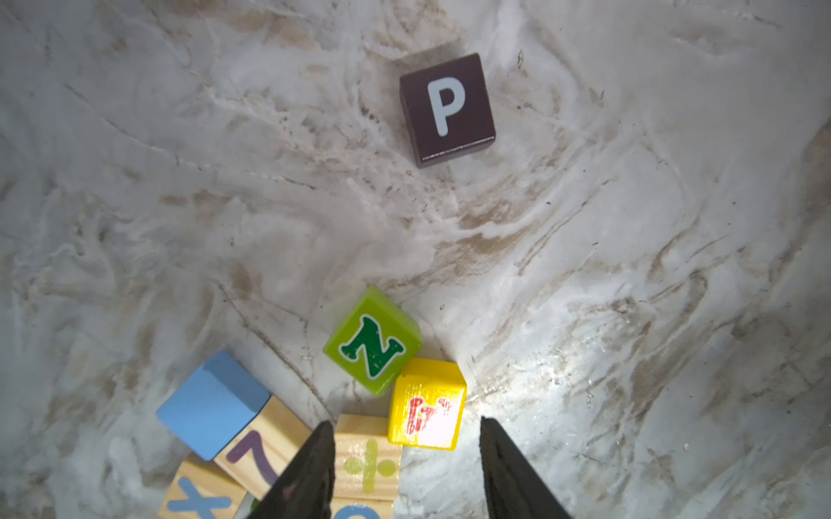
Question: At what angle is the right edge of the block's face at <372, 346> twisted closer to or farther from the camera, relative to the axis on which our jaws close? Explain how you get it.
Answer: Normal (right, down, forward): (0.08, 0.13, -0.99)
Line between the fingertips: (1.00, 0.00, 0.02)
Result: 3 degrees farther from the camera

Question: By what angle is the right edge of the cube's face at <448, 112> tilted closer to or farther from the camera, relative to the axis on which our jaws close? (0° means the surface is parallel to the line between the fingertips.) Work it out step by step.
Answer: Normal (right, down, forward): (0.07, 0.13, -0.99)
Line between the fingertips: (1.00, 0.00, 0.02)
Result: 3 degrees farther from the camera

